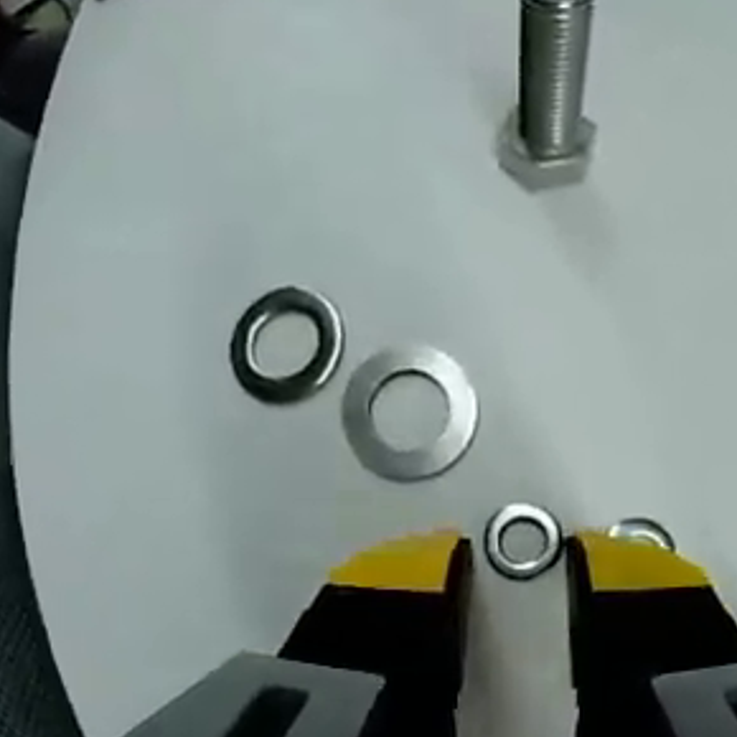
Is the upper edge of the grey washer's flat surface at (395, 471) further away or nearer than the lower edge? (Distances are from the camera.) Further away.
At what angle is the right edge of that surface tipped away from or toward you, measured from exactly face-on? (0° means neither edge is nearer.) Toward by 13°.
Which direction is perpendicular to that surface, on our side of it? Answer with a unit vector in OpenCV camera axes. [-0.27, -0.35, -0.90]
